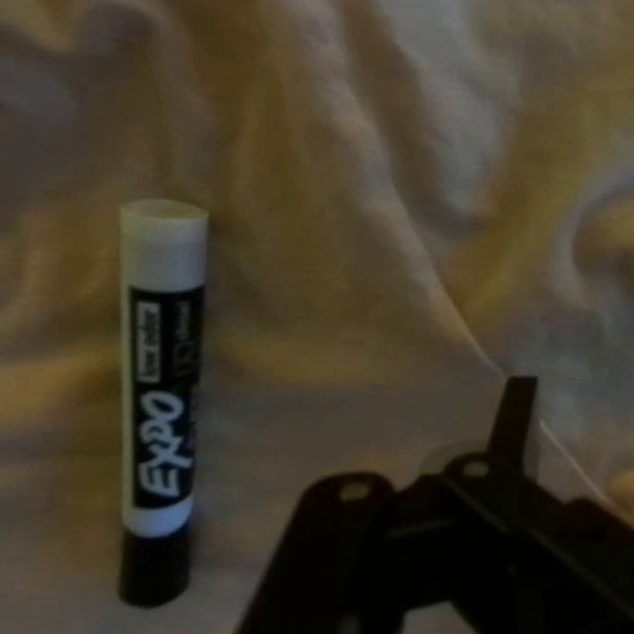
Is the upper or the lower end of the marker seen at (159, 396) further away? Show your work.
Ends: lower (154, 606); upper (163, 199)
Axis, upper to lower (right, down, forward): x=-0.09, y=0.90, z=0.42
Result: Lower.
